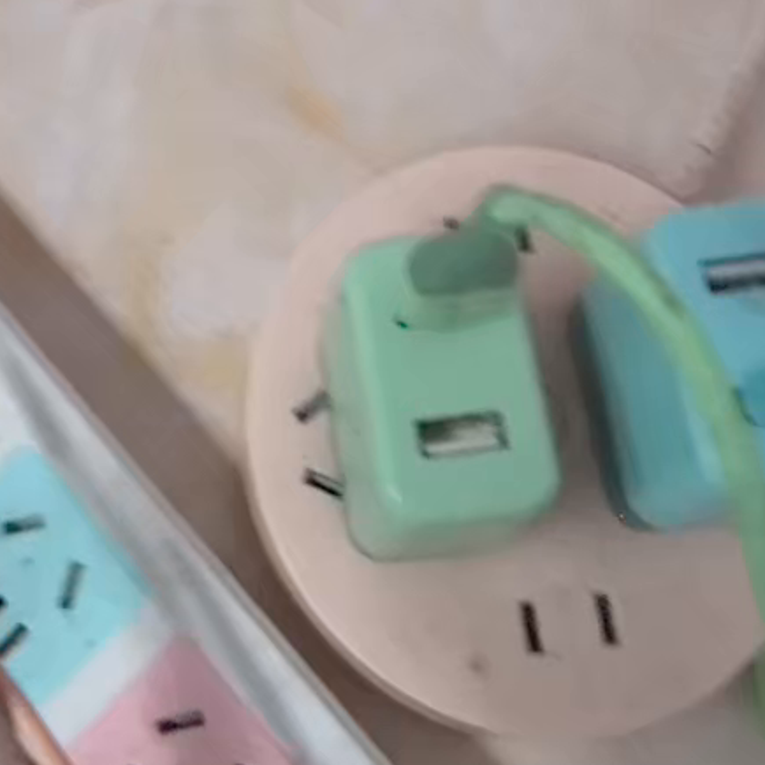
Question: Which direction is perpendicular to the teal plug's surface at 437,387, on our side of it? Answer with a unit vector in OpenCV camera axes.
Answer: (0.10, -0.21, -0.97)

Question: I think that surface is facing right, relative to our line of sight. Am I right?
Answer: Yep

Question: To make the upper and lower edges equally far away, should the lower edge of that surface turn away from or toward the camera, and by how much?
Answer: Turn it away from the camera by 12°

